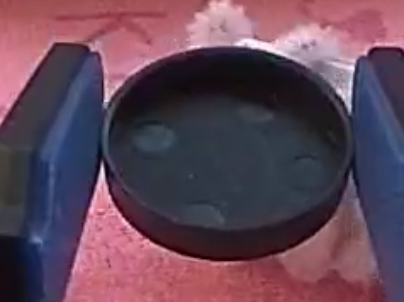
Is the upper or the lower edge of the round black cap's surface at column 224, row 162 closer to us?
Lower.

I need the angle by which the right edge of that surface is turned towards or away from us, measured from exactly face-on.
1° away.

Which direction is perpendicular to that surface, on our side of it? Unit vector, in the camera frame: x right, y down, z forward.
x=0.00, y=-0.62, z=-0.78

